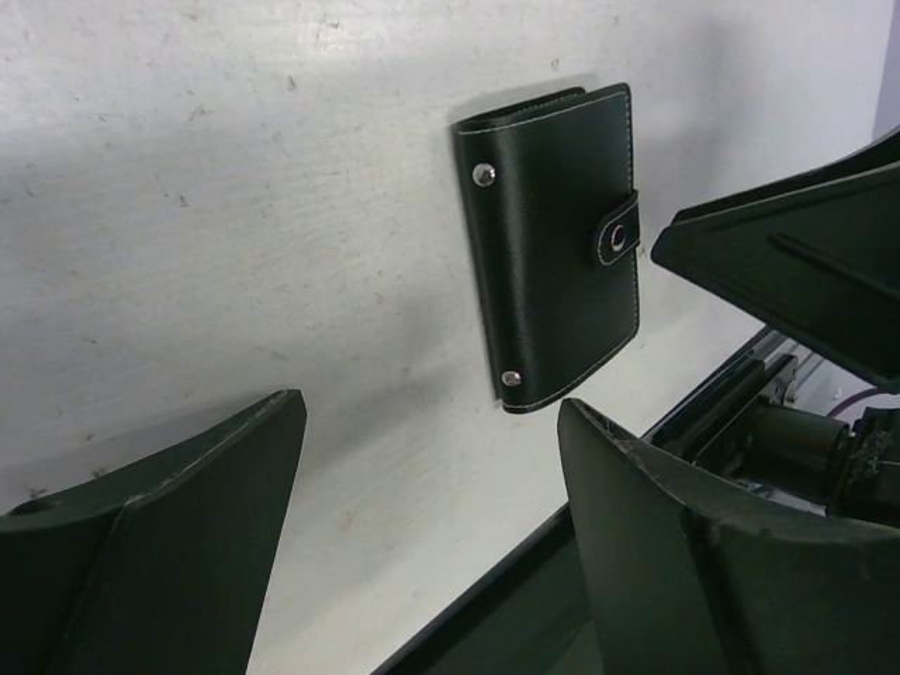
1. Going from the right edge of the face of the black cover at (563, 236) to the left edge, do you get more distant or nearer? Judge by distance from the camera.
nearer
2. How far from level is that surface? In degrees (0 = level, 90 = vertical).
4°
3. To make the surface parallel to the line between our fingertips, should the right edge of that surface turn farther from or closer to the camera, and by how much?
turn it 40° closer to the camera
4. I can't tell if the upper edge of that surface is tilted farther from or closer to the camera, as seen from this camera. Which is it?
closer
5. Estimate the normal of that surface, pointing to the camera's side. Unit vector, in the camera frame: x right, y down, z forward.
x=0.64, y=0.24, z=-0.73
